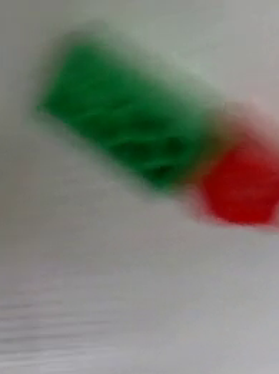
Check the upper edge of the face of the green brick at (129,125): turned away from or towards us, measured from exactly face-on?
Towards.
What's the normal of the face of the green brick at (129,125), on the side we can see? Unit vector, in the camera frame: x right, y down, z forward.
[-0.10, 0.41, -0.91]
